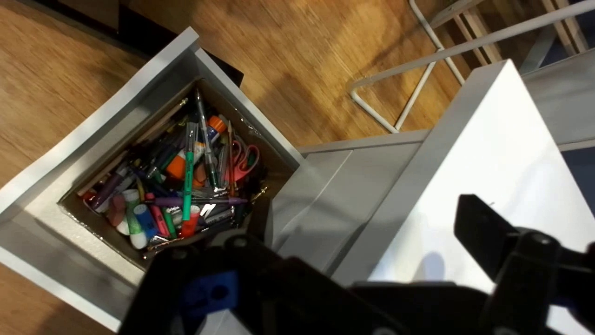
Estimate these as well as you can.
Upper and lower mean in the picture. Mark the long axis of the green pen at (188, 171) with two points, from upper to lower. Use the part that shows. (191, 122) and (185, 220)
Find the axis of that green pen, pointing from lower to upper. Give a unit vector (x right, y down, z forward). (0.02, -0.99, 0.14)
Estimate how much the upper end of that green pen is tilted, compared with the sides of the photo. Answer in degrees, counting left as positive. -3
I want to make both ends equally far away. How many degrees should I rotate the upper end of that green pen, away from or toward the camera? turn it toward the camera by 7°
